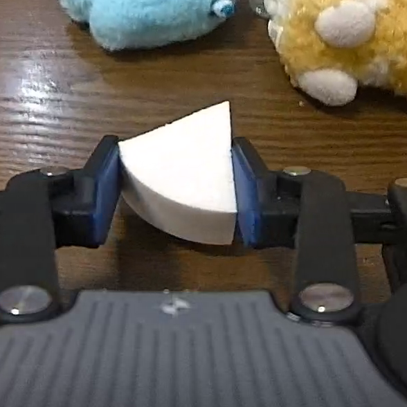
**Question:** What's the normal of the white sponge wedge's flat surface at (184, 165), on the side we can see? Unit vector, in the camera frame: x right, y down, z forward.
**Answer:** (0.05, -0.54, -0.84)

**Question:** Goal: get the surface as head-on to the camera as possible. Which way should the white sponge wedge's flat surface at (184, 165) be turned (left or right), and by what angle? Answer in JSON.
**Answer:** {"turn": "left", "degrees": 2}

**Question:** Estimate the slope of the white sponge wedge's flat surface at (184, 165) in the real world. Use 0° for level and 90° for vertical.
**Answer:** 2 deg.

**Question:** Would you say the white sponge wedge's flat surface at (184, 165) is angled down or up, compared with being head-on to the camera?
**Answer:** Up.

